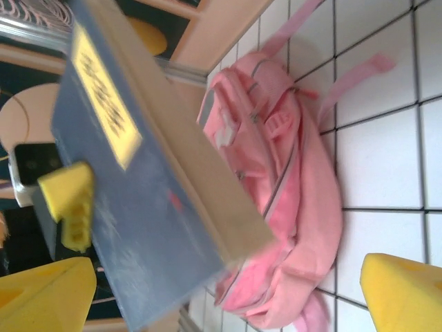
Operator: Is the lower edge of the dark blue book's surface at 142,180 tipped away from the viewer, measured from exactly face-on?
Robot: yes
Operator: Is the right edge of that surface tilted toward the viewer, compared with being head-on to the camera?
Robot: yes
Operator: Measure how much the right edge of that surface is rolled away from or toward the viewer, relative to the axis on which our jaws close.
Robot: 44 degrees toward
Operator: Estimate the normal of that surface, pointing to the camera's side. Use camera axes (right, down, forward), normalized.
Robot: x=-0.70, y=0.13, z=-0.70
